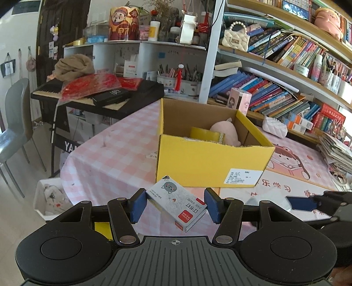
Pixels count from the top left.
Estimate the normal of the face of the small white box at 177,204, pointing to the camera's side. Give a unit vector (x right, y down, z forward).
[0.05, -0.73, -0.68]

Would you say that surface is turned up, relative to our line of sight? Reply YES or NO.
YES

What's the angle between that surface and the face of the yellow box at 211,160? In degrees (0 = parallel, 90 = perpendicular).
80°

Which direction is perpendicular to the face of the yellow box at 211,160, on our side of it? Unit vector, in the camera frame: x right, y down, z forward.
[0.07, 0.54, -0.84]

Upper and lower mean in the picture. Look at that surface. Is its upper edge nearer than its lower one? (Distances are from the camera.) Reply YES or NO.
YES

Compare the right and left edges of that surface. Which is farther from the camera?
right

